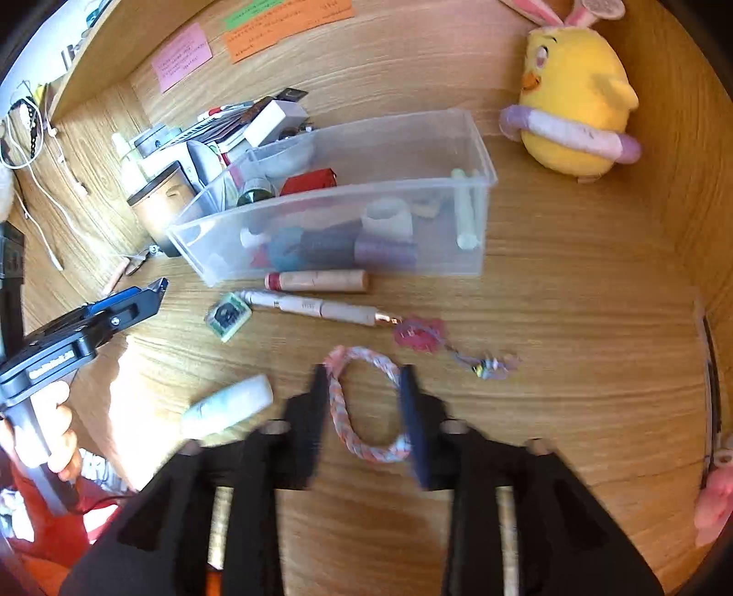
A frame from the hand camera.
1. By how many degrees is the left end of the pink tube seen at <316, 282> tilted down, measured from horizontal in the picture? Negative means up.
0
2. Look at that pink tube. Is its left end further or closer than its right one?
further
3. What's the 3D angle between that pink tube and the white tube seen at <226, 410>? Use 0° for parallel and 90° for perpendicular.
40 deg
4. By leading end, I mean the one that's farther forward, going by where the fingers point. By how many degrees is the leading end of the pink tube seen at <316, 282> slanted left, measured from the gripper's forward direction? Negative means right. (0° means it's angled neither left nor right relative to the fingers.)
71
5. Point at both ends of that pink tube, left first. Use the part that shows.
<264, 283> and <369, 282>
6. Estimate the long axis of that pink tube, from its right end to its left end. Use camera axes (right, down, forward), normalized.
x=-0.95, y=-0.02, z=0.32
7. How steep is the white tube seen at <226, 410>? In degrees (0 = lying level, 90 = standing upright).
1 deg
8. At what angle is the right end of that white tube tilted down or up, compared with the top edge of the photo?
28 deg up
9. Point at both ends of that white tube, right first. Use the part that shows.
<272, 385> and <181, 433>
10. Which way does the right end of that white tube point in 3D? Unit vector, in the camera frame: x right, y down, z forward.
x=0.86, y=-0.49, z=0.14
